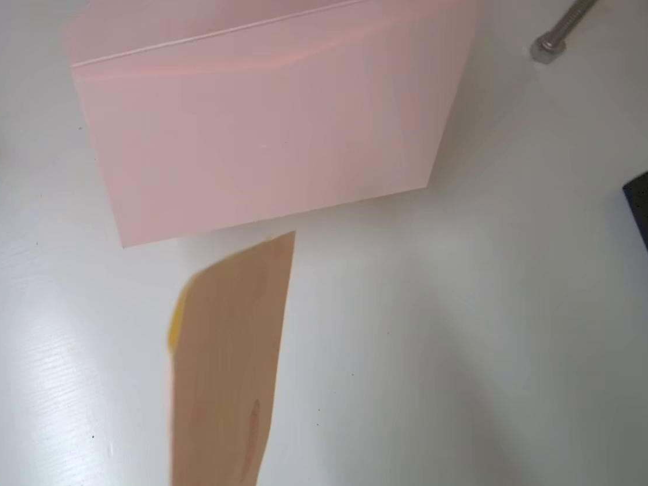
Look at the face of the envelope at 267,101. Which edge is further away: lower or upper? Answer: lower
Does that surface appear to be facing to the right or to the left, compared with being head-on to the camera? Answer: right
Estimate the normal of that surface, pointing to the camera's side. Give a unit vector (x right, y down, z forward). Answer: (0.36, 0.58, -0.72)
